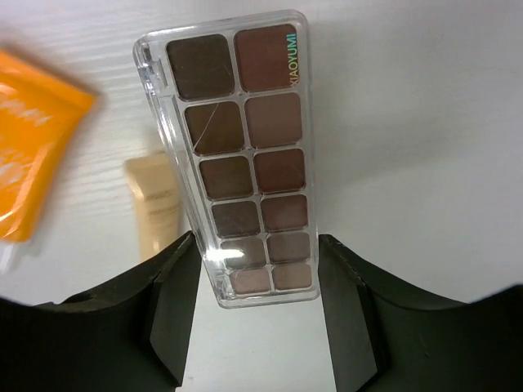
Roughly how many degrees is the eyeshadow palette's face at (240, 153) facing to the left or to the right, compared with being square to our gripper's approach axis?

2 degrees right

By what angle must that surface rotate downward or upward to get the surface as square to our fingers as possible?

turn it 14 degrees down

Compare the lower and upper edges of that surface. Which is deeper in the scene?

lower

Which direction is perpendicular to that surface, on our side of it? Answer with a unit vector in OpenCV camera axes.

(0.03, 0.58, -0.82)

